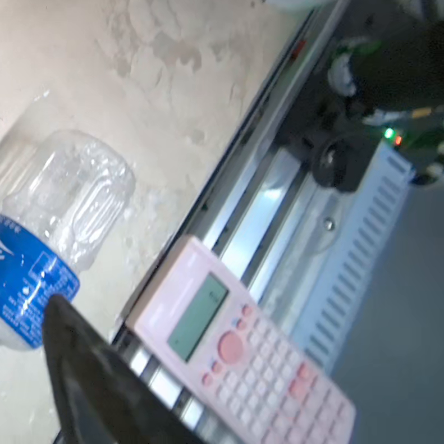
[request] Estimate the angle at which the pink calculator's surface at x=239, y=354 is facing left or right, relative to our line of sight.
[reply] 48 degrees right.
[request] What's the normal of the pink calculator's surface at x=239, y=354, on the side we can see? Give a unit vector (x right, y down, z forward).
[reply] (0.74, 0.00, -0.67)
